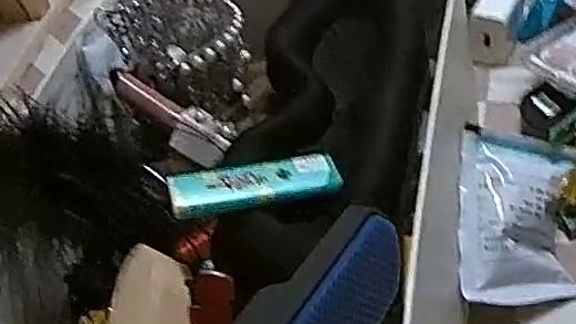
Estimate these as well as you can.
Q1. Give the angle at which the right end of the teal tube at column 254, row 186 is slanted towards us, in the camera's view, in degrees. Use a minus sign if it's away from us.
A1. -9

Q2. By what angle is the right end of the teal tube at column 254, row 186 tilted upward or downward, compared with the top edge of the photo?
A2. up by 11°

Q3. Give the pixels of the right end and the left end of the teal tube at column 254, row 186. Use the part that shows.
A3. column 340, row 169 and column 169, row 202

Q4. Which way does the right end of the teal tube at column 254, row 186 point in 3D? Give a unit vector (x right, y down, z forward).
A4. [0.96, -0.19, 0.21]

